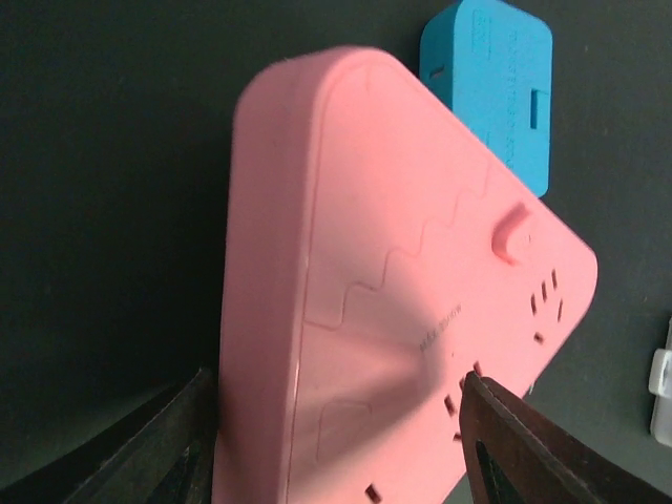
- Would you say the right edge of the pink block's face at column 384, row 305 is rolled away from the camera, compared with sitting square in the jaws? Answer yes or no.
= Yes
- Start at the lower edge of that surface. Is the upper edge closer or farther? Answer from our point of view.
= Closer
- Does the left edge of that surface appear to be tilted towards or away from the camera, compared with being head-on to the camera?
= Towards the camera
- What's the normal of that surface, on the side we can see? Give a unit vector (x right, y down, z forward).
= [0.60, 0.13, -0.79]
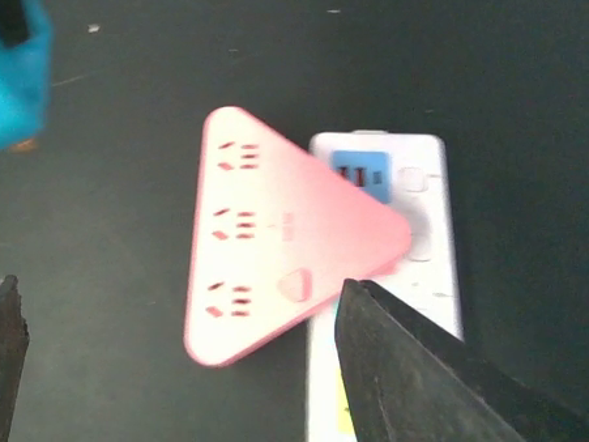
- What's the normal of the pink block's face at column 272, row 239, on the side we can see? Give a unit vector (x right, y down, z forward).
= [0.02, -0.24, -0.97]
